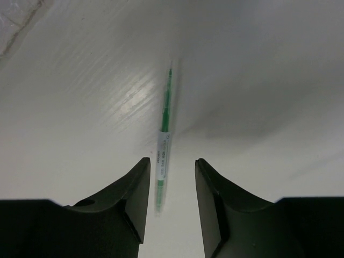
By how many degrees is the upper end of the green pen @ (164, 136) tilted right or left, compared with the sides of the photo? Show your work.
Ends: upper (170, 61); lower (158, 213)
Result: 4° right

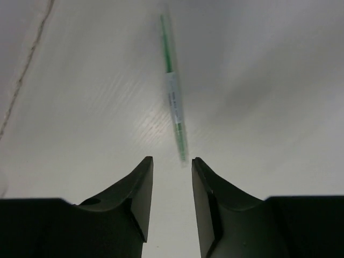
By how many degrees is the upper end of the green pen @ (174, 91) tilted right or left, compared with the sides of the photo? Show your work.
Ends: upper (163, 11); lower (183, 161)
Result: 8° left

